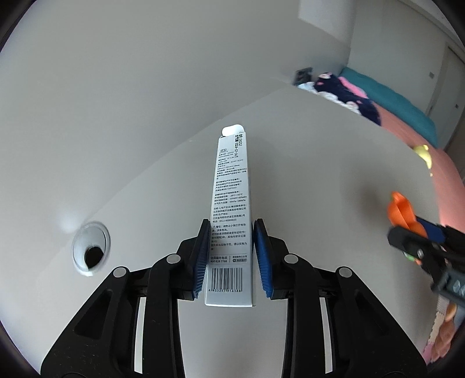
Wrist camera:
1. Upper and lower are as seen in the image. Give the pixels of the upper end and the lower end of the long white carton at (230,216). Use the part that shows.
(232,124) and (228,306)
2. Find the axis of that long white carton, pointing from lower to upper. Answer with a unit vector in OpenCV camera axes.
[0.02, -0.80, 0.59]
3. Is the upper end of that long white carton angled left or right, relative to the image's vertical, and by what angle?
Right by 1°
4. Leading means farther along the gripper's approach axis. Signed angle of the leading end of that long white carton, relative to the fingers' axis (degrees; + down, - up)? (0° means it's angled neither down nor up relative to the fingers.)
-37
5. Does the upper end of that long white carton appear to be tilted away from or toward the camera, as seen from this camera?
Away from the camera
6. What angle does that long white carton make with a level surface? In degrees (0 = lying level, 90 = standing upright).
1°
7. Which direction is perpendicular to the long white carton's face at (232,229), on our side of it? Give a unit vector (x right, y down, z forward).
[-0.28, -0.58, -0.77]
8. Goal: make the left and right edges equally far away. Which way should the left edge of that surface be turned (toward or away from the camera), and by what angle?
Turn it toward the camera by 17°
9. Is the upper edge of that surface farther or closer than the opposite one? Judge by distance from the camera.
Farther
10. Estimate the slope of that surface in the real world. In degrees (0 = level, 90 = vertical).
18°
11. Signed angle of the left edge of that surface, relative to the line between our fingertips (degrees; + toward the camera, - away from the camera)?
-17
